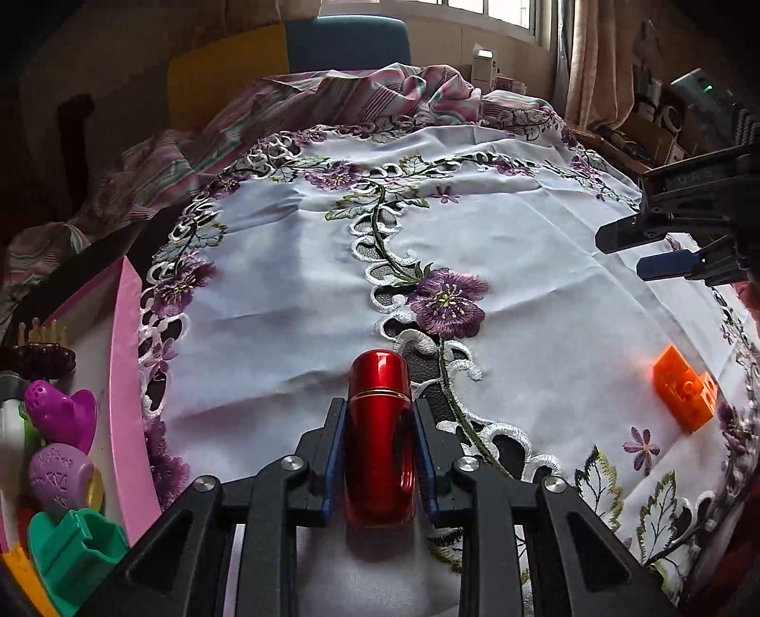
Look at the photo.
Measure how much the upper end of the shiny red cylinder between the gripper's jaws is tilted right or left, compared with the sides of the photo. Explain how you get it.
Ends: upper (378, 349); lower (377, 528)
Result: 0 degrees
